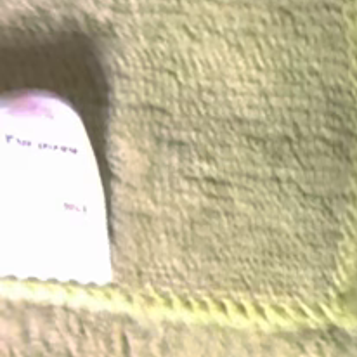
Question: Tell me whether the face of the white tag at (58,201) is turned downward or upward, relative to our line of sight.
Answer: Down.

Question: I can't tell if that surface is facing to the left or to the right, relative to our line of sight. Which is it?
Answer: Left.

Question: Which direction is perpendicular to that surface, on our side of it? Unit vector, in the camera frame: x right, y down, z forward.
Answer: [-0.42, 0.43, -0.80]

